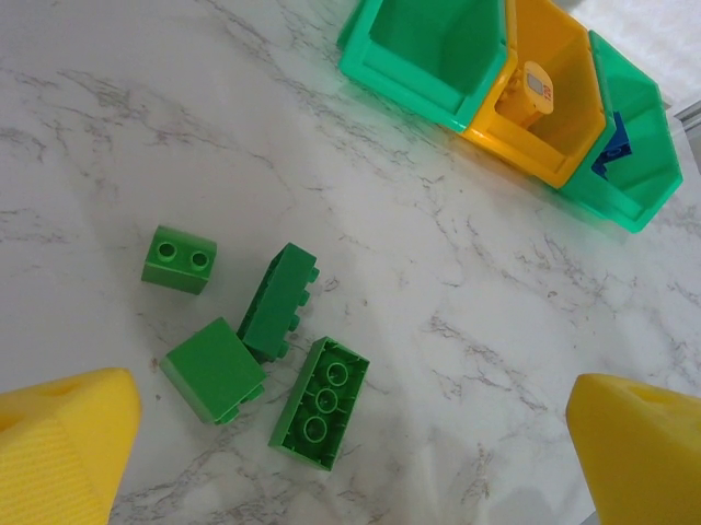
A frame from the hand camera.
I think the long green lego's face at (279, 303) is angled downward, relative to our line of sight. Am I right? no
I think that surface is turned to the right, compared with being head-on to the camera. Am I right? yes
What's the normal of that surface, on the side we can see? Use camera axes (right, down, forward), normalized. (0.45, -0.35, -0.82)
